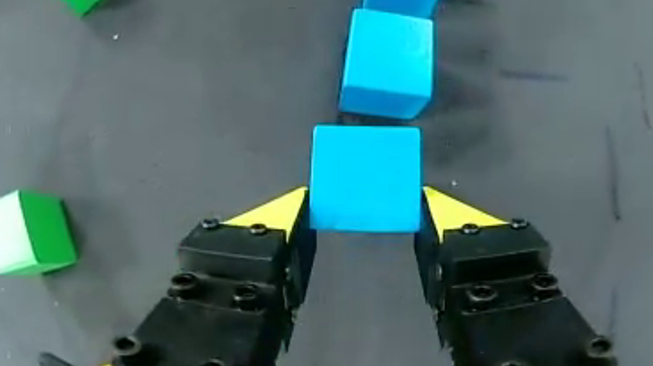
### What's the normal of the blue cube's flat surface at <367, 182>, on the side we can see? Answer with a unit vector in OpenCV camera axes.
x=-0.06, y=-0.08, z=-1.00

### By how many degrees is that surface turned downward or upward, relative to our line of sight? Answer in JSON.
{"direction": "up", "degrees": 5}

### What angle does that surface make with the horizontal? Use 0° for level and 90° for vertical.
3 deg

